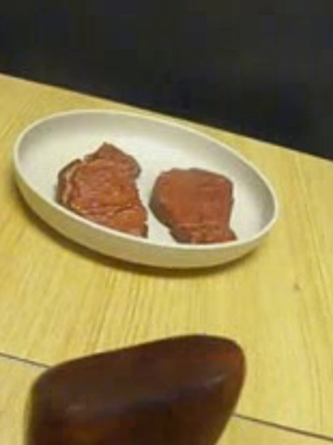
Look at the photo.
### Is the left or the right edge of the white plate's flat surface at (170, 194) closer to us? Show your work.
Normal (right, down, forward): (0.24, -0.82, -0.53)
Result: Left

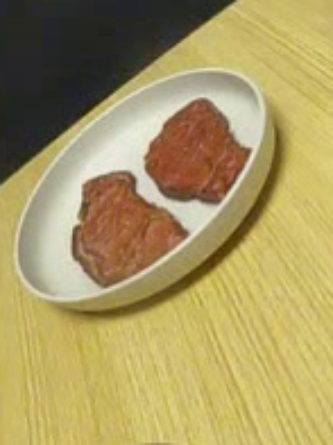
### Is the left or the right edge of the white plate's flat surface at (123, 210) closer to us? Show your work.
Normal (right, down, forward): (-0.59, -0.58, -0.57)
Result: Right

